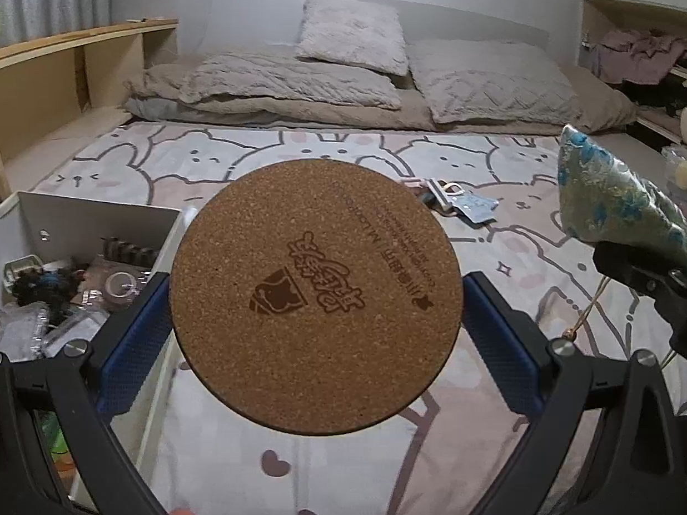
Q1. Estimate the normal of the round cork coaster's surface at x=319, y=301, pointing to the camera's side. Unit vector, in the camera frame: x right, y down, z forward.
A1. [0.10, -0.42, -0.90]

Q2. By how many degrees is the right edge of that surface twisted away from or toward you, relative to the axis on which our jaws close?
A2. away by 1 degree

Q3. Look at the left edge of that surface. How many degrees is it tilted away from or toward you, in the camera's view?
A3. toward by 2 degrees

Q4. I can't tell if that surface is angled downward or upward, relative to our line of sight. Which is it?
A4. up

